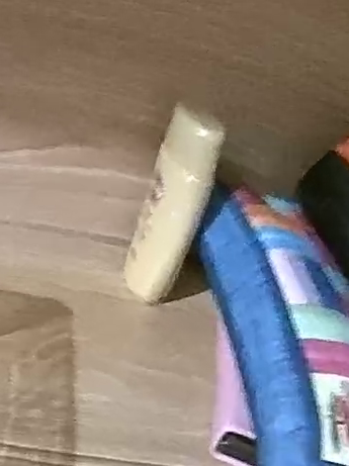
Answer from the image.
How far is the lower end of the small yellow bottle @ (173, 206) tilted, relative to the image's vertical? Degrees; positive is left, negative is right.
19
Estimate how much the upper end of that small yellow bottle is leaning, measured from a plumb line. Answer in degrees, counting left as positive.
0
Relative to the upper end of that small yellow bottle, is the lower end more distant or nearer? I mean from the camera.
More distant
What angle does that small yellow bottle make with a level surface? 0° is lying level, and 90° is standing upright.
89 deg
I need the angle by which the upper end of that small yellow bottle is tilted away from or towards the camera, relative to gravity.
0 deg
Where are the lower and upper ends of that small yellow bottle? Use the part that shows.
(139, 298) and (201, 112)
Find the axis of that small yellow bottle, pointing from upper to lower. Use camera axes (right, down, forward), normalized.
[-0.34, 0.81, 0.47]
